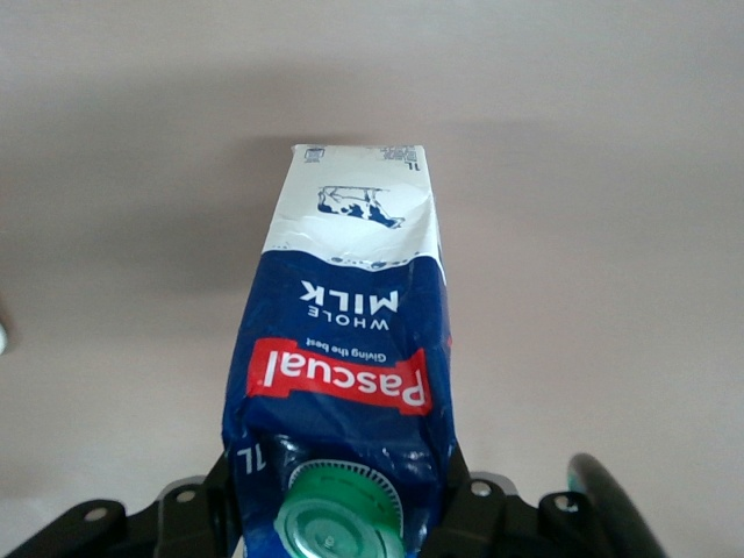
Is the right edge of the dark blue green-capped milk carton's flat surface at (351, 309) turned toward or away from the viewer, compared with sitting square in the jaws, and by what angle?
Away by 5 degrees.
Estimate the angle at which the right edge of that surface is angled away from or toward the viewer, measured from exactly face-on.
Away by 5 degrees.
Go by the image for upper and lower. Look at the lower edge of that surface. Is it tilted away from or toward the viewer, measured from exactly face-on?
Toward.
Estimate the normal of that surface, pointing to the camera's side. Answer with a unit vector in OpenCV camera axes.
[0.09, -0.78, -0.62]
